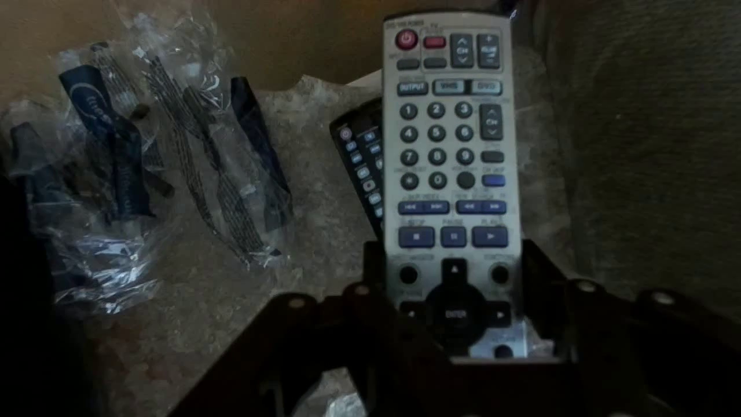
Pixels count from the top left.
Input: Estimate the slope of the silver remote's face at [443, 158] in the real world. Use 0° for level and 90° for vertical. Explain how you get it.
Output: Normal (right, down, forward): x=-0.08, y=-0.07, z=-0.99
Up: x=-0.13, y=-0.01, z=-0.99
Result: 5°
